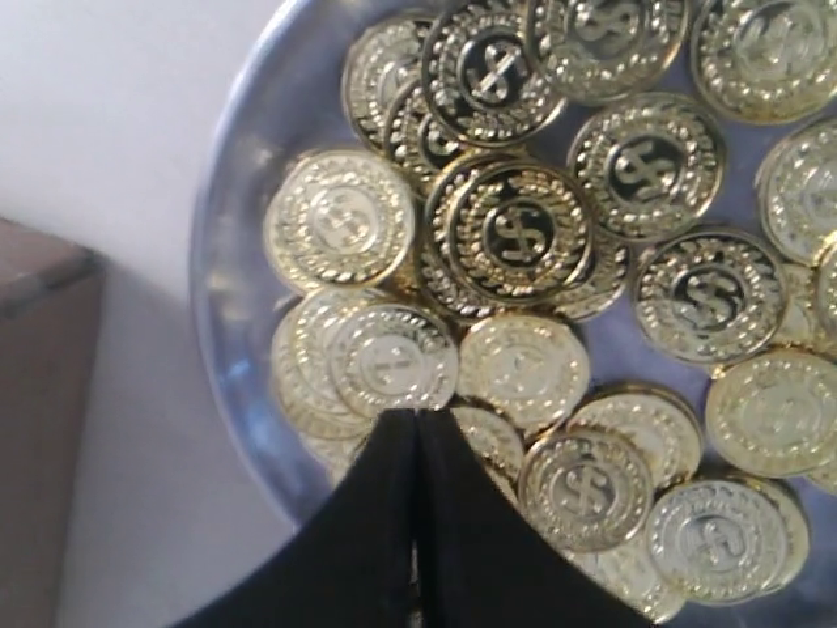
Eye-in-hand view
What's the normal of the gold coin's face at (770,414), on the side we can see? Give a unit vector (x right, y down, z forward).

[-0.17, 0.34, -0.92]

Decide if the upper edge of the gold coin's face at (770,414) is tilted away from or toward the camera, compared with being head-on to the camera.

toward

